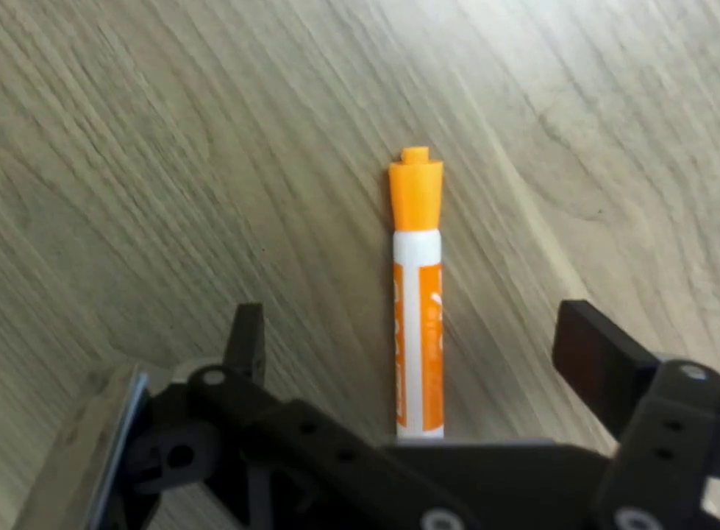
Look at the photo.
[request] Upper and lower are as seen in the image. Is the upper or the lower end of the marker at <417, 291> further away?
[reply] Lower
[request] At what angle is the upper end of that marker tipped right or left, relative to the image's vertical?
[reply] 1° left
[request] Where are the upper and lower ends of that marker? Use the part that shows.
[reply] <414, 147> and <420, 439>
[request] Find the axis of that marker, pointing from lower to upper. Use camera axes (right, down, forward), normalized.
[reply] (-0.04, -0.97, -0.22)
